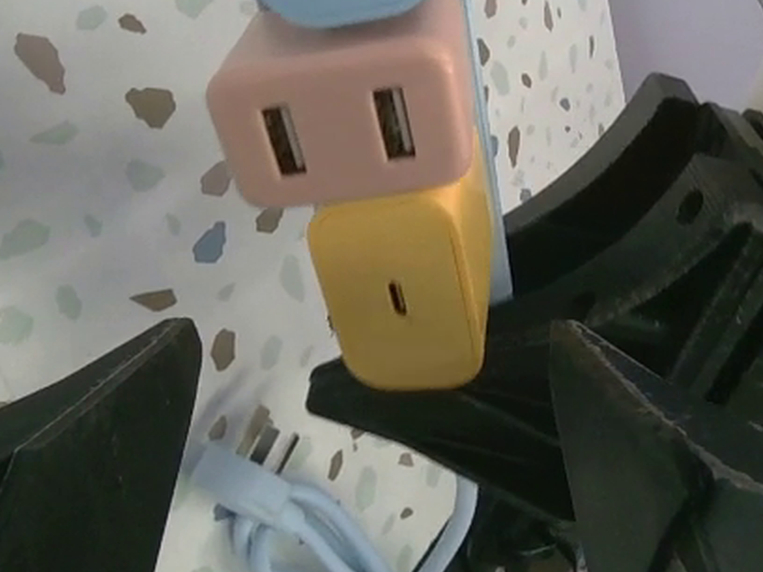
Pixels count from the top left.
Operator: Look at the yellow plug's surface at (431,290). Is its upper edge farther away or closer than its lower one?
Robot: closer
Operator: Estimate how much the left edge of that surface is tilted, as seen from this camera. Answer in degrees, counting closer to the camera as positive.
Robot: -4
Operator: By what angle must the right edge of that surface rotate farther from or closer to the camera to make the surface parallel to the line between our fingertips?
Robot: turn it farther from the camera by 4 degrees
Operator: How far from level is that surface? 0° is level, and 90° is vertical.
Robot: 63 degrees
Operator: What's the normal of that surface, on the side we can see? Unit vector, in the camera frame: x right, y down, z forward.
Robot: (-0.10, 0.64, -0.76)
